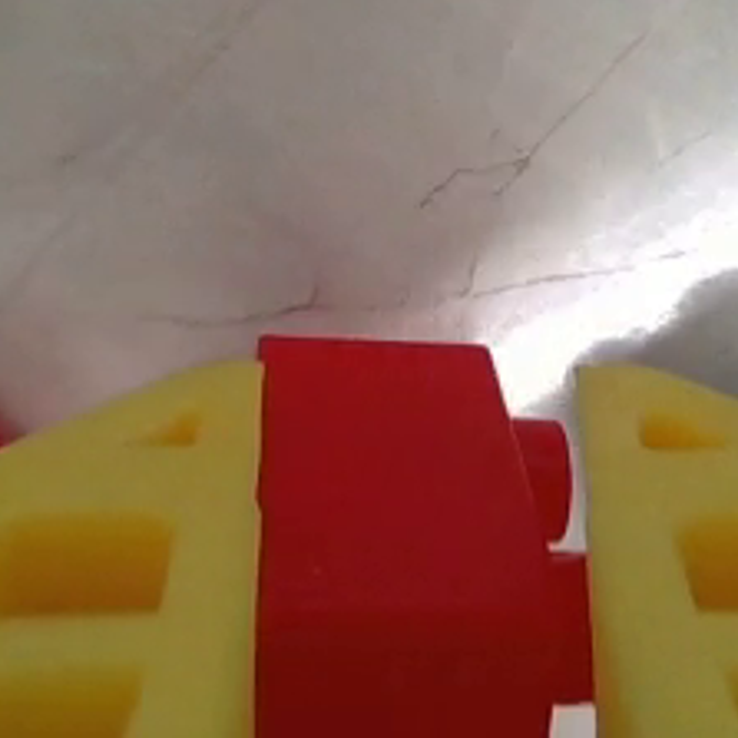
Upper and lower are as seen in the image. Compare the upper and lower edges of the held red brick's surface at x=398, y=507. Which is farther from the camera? Upper.
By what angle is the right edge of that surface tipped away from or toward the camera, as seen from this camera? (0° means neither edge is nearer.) 4° away.
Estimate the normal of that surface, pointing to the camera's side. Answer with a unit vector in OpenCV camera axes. x=0.03, y=-0.85, z=-0.52
